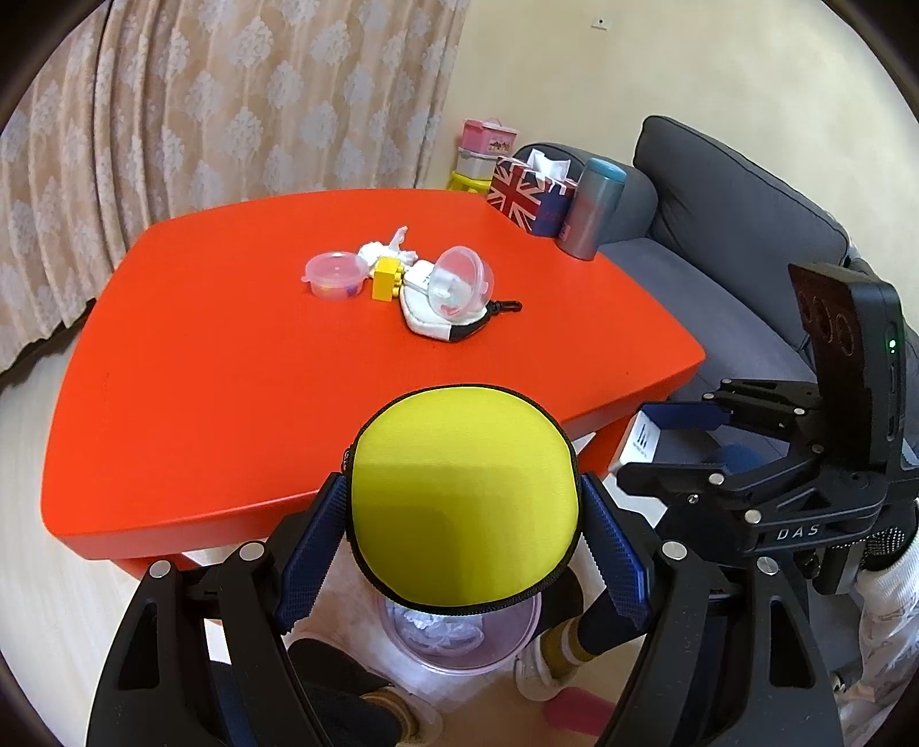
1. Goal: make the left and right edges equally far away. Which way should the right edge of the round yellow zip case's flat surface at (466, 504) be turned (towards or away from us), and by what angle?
turn it 4° towards us
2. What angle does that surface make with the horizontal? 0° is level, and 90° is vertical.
23°
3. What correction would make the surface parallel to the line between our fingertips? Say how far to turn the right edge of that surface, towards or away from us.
turn it 3° towards us
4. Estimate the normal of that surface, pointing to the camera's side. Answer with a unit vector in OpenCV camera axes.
[0.05, -0.40, -0.91]
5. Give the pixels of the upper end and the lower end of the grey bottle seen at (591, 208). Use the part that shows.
(609, 160) and (572, 257)
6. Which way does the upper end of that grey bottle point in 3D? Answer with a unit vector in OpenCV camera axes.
[0.19, -0.71, -0.68]
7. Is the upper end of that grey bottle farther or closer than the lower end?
closer
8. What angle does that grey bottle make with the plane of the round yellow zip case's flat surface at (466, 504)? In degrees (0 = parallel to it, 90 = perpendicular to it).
67°
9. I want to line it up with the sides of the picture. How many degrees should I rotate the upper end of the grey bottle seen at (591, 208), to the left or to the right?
turn it 21° to the left
